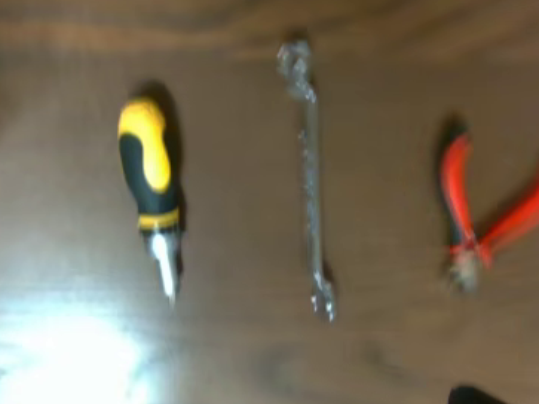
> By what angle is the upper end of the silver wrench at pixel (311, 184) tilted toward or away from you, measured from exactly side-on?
Toward by 7°
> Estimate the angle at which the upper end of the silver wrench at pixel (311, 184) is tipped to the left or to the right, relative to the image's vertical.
Left by 4°
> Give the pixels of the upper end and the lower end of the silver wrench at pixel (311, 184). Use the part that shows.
(301, 39) and (320, 320)
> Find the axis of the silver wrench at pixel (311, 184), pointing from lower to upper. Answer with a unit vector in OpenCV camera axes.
x=-0.09, y=-0.99, z=-0.14
